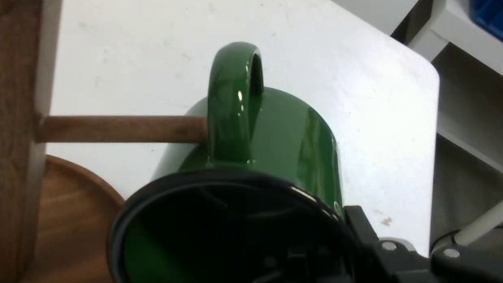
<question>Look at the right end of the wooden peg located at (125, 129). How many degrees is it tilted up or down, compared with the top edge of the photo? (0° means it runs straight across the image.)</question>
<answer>1° down</answer>
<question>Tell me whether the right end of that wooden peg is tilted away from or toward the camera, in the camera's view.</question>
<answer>Toward the camera</answer>
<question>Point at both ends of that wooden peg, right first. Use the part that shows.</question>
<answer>(207, 131) and (35, 127)</answer>
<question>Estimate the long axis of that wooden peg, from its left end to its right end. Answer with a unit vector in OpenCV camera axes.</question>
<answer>(0.99, 0.02, -0.13)</answer>
